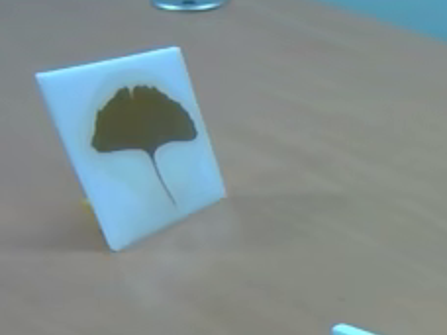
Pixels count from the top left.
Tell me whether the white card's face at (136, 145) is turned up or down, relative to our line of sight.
Down.

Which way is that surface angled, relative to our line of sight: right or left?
Right.

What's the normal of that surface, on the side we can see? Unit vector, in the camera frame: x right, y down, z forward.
(0.61, 0.25, -0.75)

